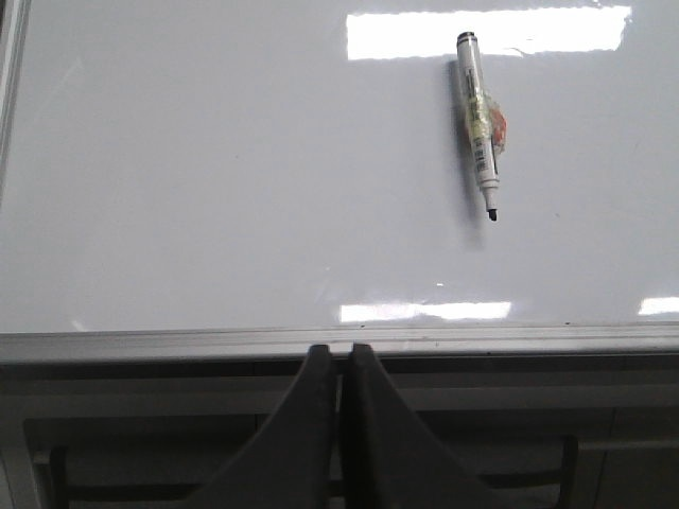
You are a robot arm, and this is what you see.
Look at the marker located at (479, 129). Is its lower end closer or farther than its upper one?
closer
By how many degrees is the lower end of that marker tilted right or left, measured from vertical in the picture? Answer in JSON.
{"direction": "right", "degrees": 9}
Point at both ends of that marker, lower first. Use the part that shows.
(494, 220) and (464, 32)
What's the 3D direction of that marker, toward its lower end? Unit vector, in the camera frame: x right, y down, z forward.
x=0.08, y=0.97, z=-0.21
